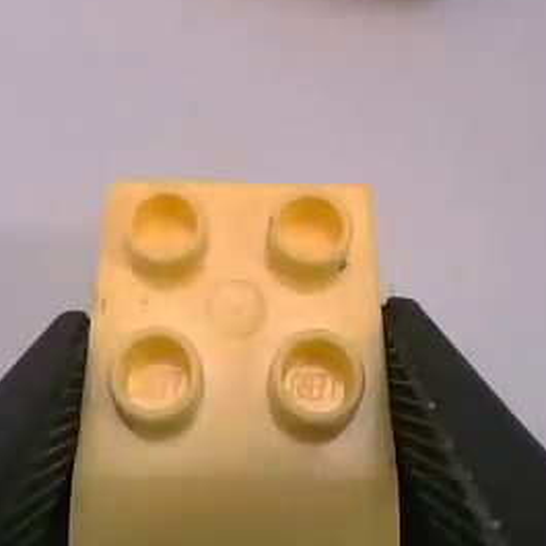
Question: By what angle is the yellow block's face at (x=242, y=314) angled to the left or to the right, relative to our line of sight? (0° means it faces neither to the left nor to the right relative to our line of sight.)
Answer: 0 deg

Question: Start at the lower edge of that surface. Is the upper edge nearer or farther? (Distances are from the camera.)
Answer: farther

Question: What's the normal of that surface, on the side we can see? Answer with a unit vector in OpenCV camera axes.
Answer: (0.03, -0.37, -0.93)

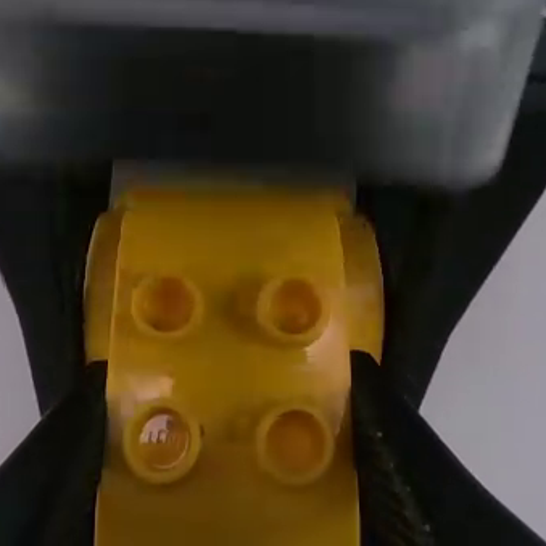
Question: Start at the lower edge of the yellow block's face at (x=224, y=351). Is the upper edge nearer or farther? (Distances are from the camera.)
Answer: farther

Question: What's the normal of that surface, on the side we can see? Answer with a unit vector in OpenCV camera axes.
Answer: (0.08, -0.27, -0.96)

